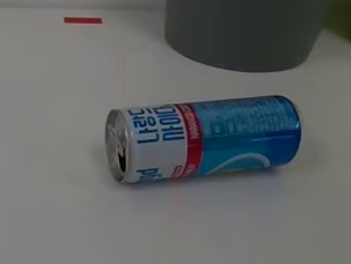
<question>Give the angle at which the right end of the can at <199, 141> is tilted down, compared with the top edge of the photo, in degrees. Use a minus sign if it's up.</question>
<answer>-7</answer>
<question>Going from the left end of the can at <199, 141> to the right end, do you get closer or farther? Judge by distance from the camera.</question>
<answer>Farther</answer>
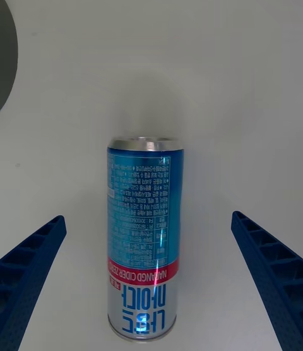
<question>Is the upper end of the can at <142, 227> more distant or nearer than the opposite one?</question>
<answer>Nearer</answer>
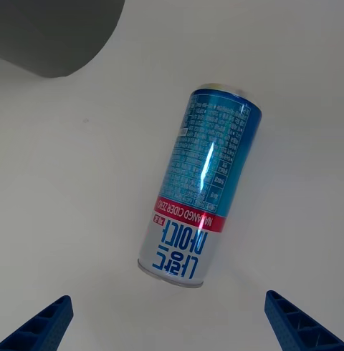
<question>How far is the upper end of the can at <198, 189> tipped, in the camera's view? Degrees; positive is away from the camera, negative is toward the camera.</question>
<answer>3</answer>
